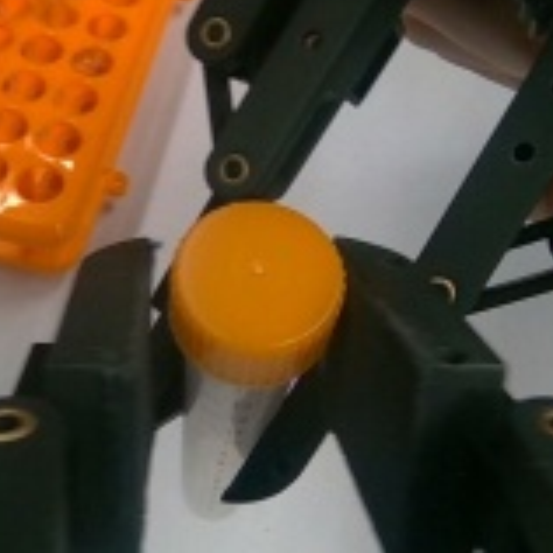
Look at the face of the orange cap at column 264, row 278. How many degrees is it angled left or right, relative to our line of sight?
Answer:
10 degrees right
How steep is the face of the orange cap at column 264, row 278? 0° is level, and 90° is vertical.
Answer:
3 degrees
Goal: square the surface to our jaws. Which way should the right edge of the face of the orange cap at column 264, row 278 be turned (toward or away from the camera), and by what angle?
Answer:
turn it 3 degrees toward the camera
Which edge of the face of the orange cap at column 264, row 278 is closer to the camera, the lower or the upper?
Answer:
the lower edge
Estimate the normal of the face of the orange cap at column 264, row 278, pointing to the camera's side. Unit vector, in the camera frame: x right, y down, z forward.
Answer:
[0.17, -0.47, -0.87]
